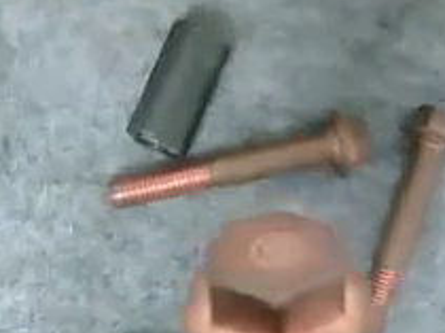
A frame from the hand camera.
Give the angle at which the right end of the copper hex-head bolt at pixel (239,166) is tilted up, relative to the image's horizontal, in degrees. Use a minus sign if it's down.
12

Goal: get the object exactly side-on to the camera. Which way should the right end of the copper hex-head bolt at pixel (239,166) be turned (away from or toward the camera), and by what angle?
Turn it toward the camera by 6°

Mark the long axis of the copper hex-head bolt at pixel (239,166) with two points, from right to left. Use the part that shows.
(369,138) and (105,195)

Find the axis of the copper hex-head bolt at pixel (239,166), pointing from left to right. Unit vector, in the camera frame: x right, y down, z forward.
(0.97, -0.21, 0.08)

